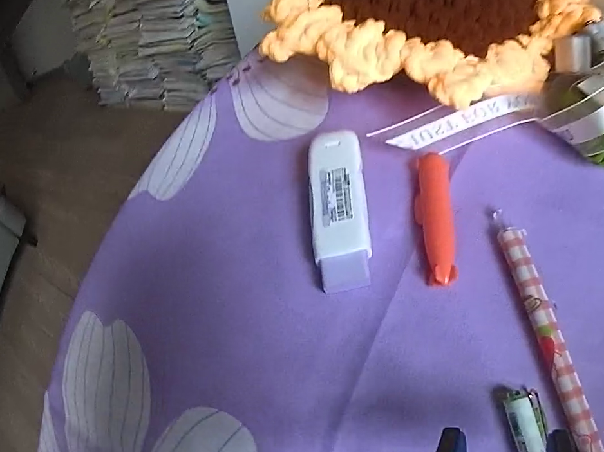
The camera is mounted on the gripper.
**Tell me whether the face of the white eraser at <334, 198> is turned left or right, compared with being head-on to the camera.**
left

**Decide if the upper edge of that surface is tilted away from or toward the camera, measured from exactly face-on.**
away from the camera

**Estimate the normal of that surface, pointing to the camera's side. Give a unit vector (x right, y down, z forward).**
[-0.23, -0.47, -0.85]

